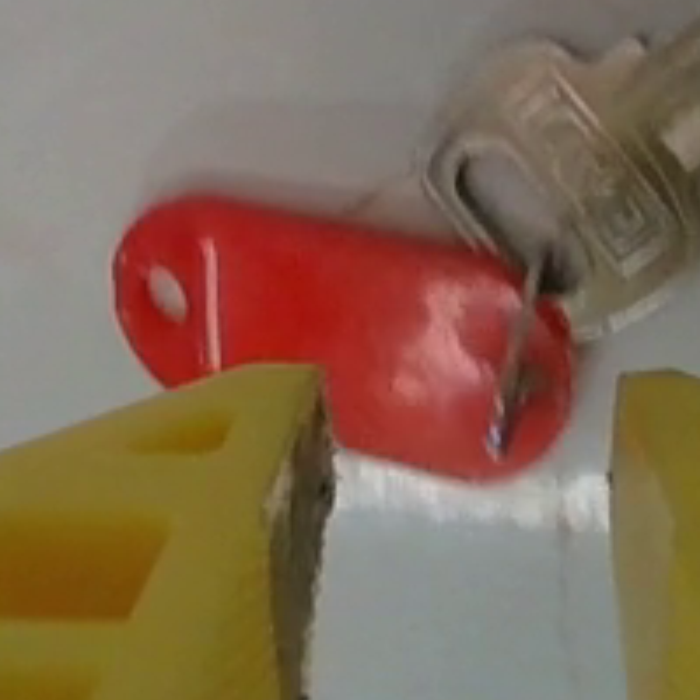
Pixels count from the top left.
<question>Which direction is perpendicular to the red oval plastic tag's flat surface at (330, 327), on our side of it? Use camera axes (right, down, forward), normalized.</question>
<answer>[-0.46, 0.37, -0.81]</answer>
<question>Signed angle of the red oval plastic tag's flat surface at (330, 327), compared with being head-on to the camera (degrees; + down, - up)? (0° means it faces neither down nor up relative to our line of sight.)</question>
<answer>24</answer>
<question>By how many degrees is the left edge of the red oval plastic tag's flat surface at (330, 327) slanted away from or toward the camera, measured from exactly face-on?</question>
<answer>away by 30°</answer>
